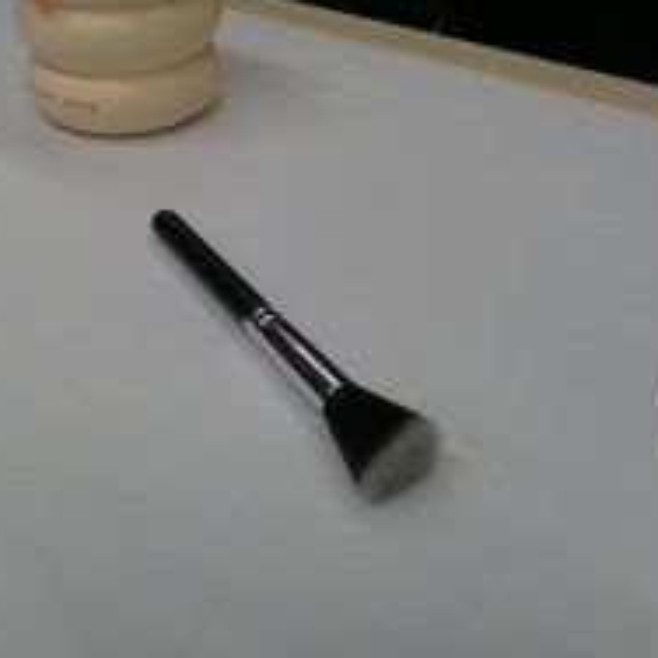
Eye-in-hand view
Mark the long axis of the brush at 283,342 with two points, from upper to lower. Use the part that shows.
156,214 and 419,480
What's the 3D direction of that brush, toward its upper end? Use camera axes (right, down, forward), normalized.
x=-0.58, y=-0.53, z=0.61
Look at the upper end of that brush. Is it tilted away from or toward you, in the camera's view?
away
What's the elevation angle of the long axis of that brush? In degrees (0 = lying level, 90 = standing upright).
3°
